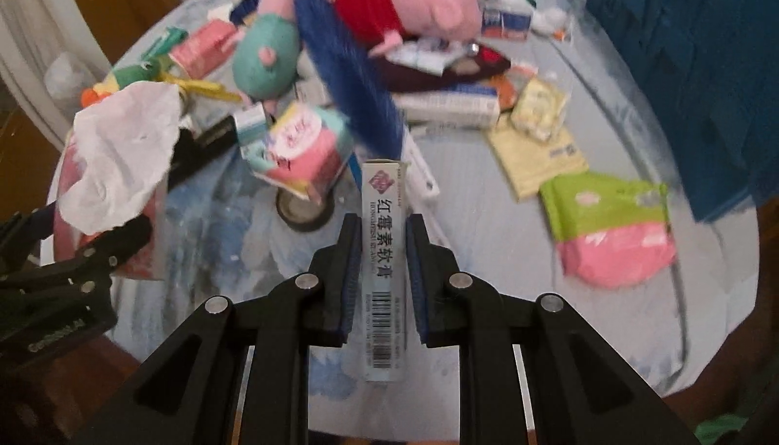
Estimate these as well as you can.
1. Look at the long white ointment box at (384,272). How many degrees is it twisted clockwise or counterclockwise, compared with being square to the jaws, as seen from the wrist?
0°
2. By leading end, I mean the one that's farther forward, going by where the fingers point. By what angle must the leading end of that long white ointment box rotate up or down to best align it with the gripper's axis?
turn it 59° down
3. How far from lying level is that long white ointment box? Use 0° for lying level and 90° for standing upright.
20°
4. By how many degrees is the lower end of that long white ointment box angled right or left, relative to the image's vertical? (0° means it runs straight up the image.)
0°
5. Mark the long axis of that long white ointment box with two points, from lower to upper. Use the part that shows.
(384,382) and (384,159)
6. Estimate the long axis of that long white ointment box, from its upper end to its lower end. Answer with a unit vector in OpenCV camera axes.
[0.00, 1.00, -0.02]
